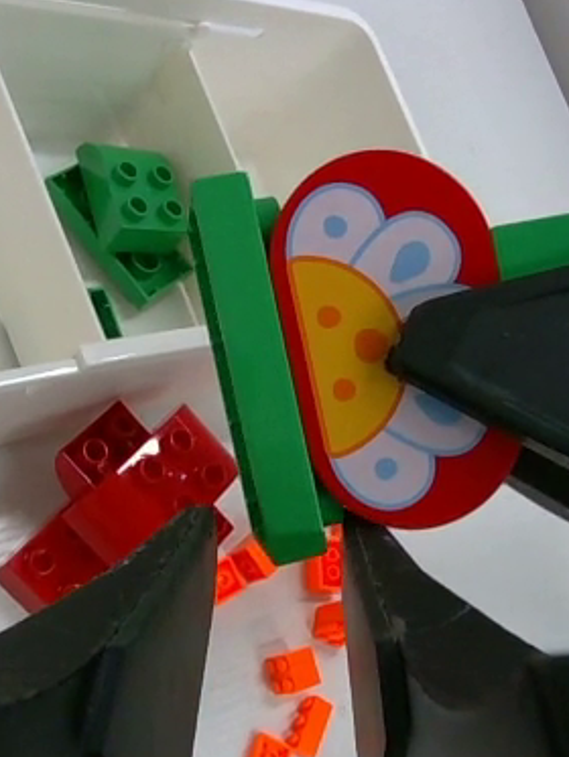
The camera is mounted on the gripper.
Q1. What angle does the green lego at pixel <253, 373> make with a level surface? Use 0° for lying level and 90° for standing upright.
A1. 12°

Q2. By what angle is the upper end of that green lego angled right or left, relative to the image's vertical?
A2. 12° left

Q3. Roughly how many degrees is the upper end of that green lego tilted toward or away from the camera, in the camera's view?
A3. 4° away

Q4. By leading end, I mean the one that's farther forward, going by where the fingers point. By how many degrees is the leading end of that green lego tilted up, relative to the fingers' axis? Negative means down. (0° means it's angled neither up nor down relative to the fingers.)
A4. 41

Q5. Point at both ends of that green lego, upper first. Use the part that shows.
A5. <211, 177> and <294, 561>

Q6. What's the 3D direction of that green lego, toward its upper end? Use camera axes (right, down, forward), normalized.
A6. [-0.21, -0.98, 0.05]

